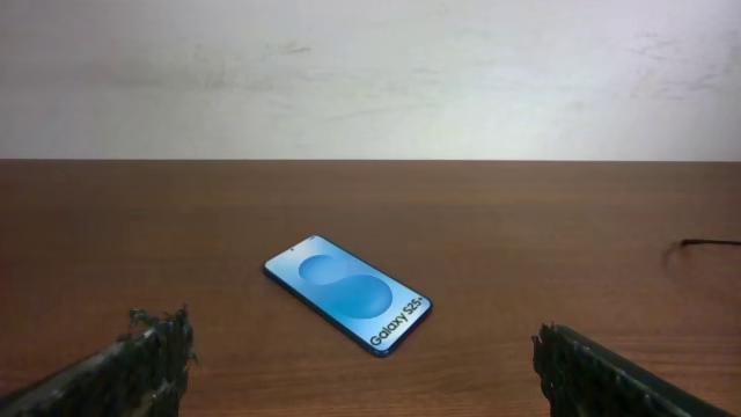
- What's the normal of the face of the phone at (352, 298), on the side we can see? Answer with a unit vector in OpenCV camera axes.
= x=0.01, y=-0.85, z=-0.52
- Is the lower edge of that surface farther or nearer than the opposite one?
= nearer
